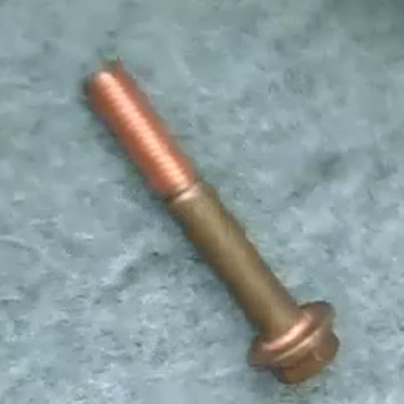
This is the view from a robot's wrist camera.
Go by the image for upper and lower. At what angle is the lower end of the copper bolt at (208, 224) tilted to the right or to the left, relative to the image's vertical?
36° right

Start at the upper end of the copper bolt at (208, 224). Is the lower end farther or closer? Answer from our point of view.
farther

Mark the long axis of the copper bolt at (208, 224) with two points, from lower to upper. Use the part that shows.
(318, 373) and (96, 71)

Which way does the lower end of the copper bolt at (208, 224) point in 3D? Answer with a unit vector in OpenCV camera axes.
(0.59, 0.79, 0.16)

